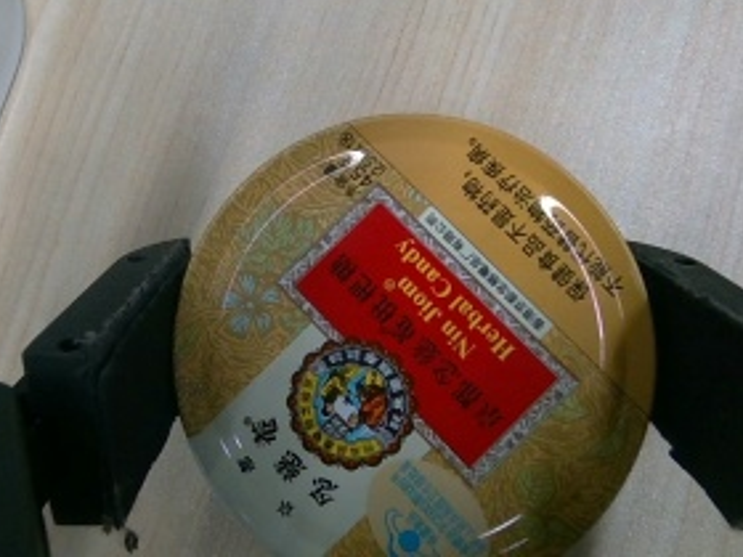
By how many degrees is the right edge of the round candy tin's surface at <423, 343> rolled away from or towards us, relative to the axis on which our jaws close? towards by 3°
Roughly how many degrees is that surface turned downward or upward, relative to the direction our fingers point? up by 24°
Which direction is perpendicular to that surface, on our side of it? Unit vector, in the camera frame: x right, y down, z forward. (-0.01, -0.04, -1.00)
